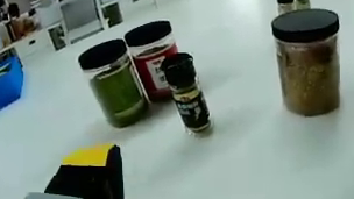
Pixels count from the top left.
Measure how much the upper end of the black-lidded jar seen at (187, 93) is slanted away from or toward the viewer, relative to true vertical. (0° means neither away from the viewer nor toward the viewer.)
Away from the viewer by 2°

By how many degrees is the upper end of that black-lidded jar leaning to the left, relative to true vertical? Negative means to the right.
-1

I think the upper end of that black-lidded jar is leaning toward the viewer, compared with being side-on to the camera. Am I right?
Yes

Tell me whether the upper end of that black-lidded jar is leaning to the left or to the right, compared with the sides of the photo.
To the left

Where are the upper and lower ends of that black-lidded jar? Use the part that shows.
(175, 54) and (201, 132)

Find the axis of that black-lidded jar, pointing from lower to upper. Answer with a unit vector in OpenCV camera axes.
[-0.29, -0.83, -0.49]

